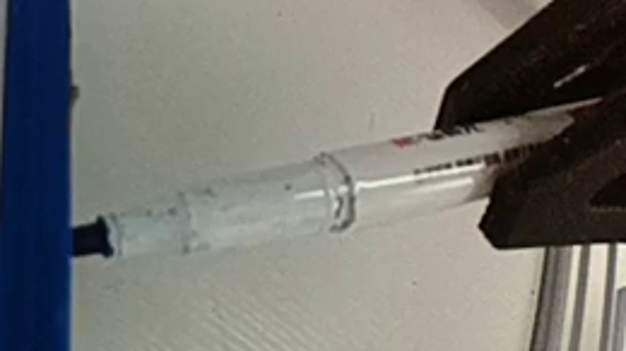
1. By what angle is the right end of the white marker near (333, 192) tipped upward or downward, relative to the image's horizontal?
14° upward.
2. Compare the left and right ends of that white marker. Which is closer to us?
The left end.
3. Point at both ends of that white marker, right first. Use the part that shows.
(586, 127) and (78, 251)
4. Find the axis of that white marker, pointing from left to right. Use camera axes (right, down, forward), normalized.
[0.85, -0.19, 0.49]
